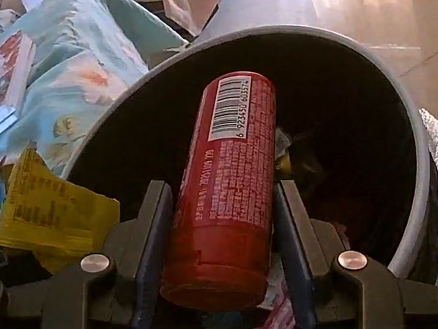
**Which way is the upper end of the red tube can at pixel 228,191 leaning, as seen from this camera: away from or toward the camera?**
away from the camera

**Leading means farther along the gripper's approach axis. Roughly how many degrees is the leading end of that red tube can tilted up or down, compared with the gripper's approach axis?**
up by 28°

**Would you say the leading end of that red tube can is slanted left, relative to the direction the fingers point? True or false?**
false

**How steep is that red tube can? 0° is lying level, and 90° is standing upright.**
4°

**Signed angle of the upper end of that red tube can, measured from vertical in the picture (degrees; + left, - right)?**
-8

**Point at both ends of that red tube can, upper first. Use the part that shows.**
243,70 and 211,311

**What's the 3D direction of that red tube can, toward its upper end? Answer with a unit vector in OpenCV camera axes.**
(0.13, -0.80, 0.59)

